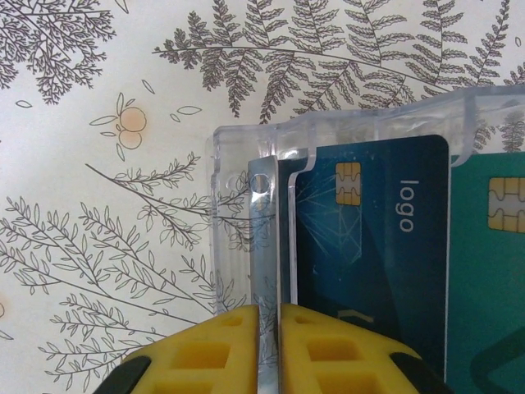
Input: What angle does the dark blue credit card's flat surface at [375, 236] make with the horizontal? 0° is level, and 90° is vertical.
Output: 59 deg.
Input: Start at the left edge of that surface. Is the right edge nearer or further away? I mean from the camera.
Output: Nearer.
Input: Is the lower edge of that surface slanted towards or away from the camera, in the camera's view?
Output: Away.
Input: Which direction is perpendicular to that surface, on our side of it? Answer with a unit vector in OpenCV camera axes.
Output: [-0.82, 0.08, -0.57]
